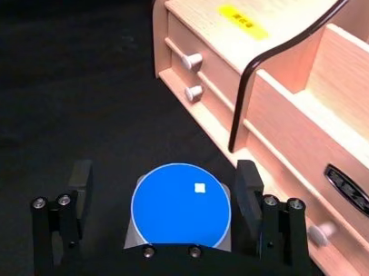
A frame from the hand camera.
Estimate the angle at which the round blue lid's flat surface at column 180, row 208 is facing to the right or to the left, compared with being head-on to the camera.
right by 1°

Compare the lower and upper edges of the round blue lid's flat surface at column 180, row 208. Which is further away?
upper

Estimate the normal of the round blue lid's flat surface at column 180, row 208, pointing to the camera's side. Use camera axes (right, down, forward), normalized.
[0.02, -0.60, -0.80]

